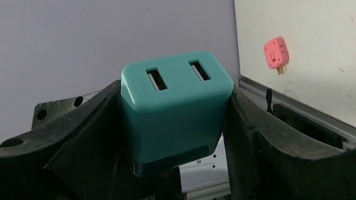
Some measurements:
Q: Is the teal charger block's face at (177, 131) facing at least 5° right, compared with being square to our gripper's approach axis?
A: Yes
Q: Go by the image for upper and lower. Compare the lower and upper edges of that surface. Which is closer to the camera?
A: Upper
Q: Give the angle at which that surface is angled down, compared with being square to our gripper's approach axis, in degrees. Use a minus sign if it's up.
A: -12
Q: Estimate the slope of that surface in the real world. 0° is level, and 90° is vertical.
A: 85°
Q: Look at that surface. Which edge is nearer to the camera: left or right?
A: Left
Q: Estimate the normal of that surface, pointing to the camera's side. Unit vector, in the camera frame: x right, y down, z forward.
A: [0.34, 0.69, -0.64]
